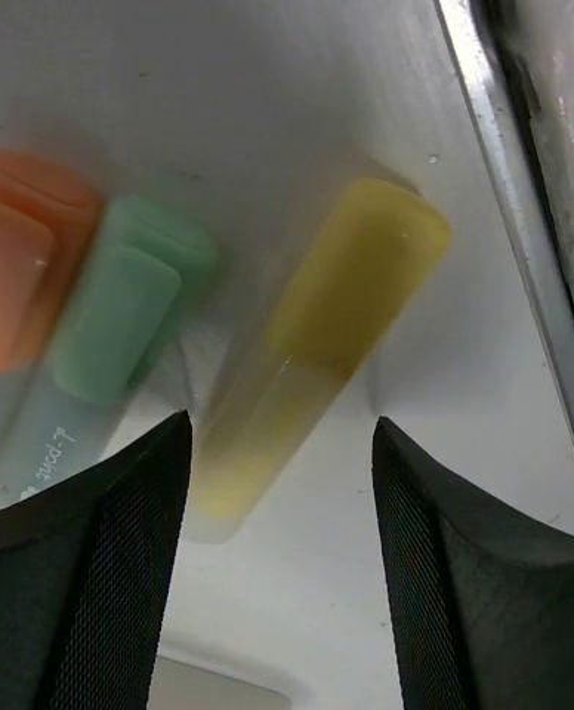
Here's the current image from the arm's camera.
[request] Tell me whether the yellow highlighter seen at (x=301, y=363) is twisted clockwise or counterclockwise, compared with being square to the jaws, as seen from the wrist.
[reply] Clockwise.
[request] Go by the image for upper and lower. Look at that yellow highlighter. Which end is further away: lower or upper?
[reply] The lower end.
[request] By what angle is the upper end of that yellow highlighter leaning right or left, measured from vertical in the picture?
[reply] Right by 33°.
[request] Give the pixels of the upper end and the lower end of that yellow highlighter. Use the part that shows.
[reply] (x=412, y=193) and (x=188, y=535)
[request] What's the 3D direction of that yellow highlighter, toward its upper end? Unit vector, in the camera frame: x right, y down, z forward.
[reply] (0.44, -0.70, -0.56)
